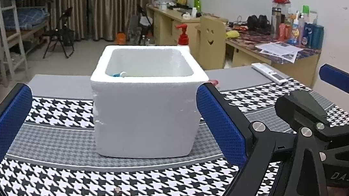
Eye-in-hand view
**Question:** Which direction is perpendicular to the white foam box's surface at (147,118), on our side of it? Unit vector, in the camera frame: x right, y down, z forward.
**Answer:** (0.18, 0.52, -0.84)

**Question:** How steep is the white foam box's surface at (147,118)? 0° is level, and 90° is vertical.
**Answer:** 90°

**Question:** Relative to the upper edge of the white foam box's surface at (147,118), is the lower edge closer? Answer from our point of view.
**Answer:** Nope

